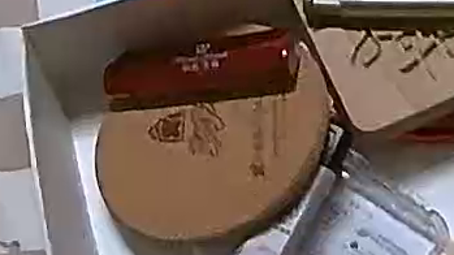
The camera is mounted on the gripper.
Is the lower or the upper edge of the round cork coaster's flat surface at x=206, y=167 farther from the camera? Upper
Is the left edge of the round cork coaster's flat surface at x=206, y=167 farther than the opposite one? Yes
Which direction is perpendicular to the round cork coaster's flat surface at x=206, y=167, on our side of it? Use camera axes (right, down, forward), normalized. [-0.44, -0.42, -0.79]
